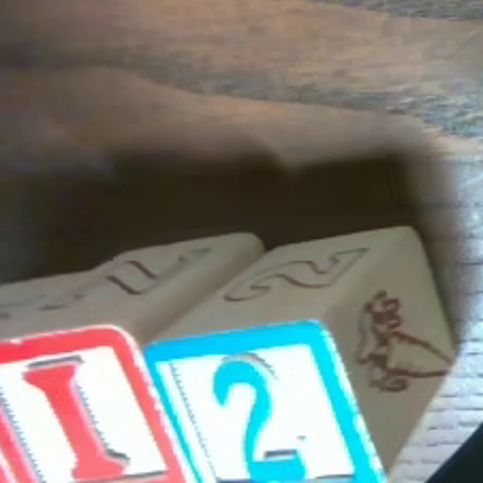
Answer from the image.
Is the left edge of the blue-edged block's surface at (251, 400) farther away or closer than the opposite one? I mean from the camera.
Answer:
farther away
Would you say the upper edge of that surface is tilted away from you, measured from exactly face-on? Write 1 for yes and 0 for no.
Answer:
0
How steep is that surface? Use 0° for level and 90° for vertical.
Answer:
2°
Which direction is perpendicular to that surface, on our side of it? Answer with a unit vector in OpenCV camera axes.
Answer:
(-0.56, 0.38, -0.73)
